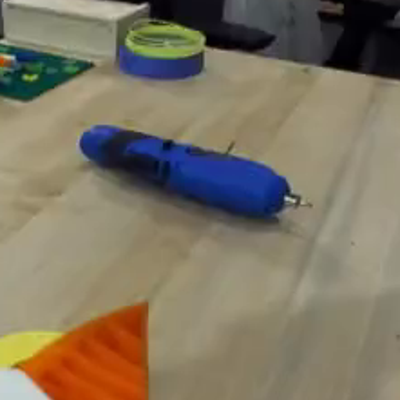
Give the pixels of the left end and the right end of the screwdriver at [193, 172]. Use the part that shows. [81, 137] and [306, 206]
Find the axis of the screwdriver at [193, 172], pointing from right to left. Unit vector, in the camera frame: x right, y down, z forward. x=-0.87, y=-0.29, z=0.41
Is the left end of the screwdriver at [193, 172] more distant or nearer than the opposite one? More distant
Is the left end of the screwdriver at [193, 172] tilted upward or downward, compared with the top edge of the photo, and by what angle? Upward by 17°
